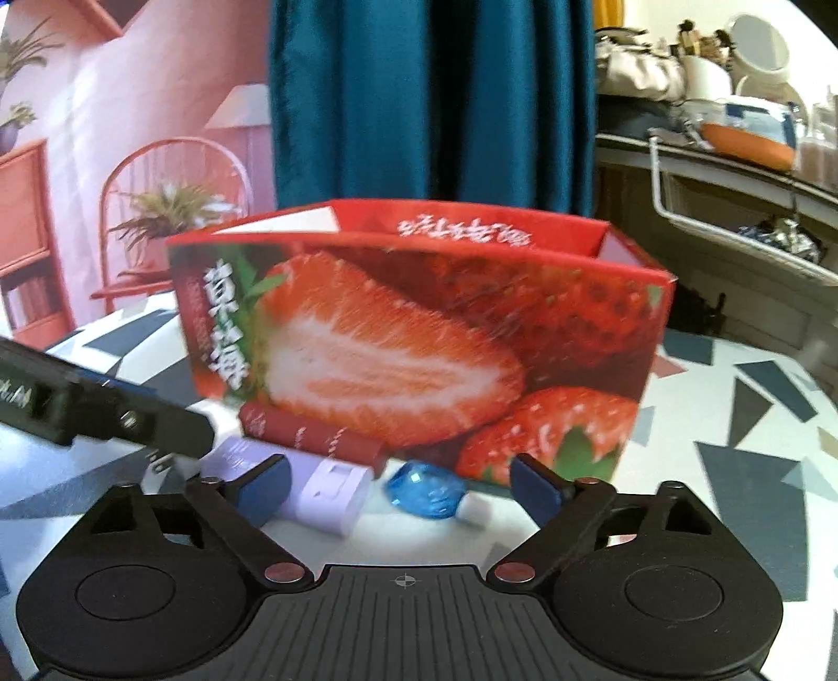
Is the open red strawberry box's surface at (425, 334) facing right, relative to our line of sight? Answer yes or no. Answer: No.
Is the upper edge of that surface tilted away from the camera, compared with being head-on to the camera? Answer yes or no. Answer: No.
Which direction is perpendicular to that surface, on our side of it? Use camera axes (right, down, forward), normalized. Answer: (-0.34, 0.37, -0.86)
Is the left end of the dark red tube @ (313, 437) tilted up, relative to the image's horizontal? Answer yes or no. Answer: Yes.
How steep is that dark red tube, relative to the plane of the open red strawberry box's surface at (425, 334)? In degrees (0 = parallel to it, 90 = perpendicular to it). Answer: 1°.
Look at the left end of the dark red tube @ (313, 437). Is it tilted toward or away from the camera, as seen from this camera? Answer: Away.
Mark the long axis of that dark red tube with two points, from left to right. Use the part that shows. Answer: (238, 414) and (390, 458)
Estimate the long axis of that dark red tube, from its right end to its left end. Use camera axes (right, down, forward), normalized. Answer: (-0.94, -0.13, 0.31)
